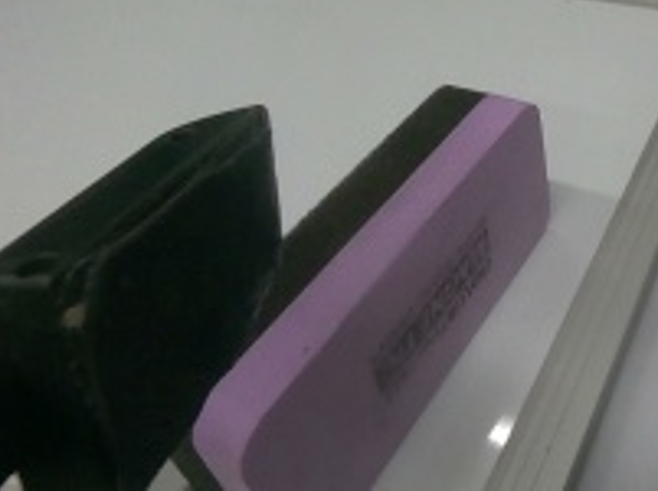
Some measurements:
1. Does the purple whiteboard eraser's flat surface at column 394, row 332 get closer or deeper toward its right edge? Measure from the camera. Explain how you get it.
Normal (right, down, forward): [0.71, 0.29, -0.64]
Result: Deeper
